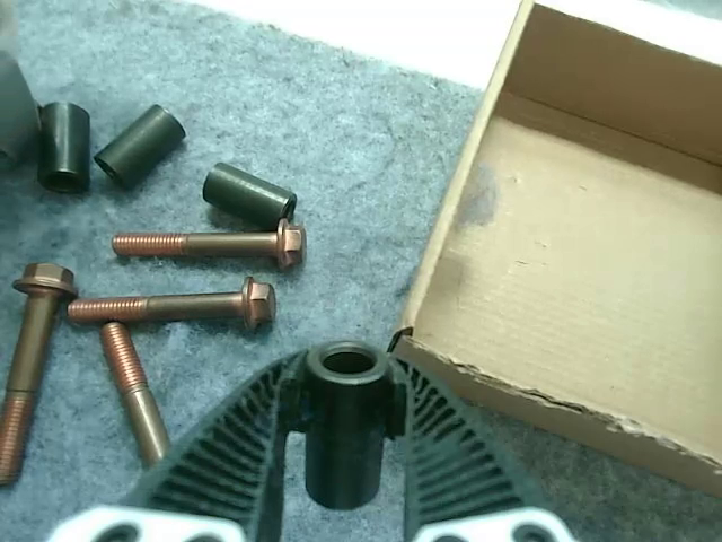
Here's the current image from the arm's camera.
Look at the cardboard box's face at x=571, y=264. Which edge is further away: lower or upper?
Upper
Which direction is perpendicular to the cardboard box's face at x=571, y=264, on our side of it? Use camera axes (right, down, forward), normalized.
[0.05, -0.38, -0.92]
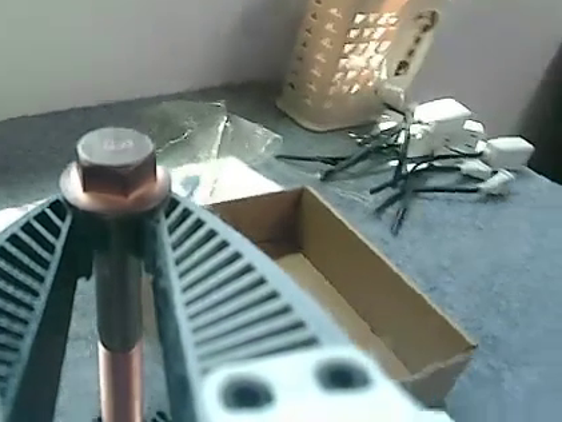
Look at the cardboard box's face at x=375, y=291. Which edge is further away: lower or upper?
Lower
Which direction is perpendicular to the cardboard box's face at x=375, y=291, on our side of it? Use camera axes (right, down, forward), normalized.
[-0.77, 0.16, -0.62]
